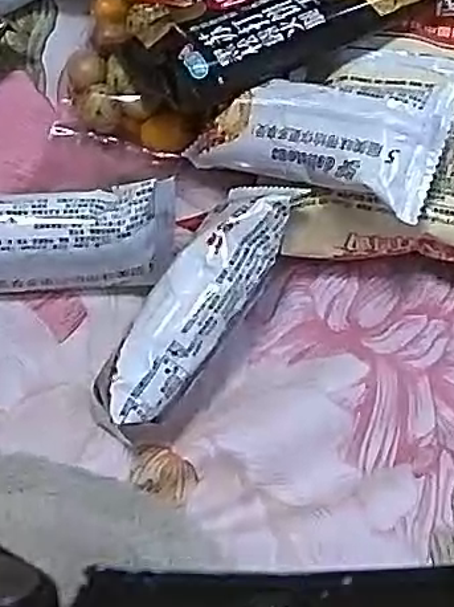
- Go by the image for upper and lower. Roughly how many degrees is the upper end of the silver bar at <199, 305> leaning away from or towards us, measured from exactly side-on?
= Away by 11 degrees.
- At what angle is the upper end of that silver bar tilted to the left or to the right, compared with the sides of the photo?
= Right by 36 degrees.
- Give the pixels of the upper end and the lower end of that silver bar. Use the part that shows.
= <288, 181> and <109, 428>
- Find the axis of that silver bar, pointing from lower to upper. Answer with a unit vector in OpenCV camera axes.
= (0.56, -0.80, 0.21)
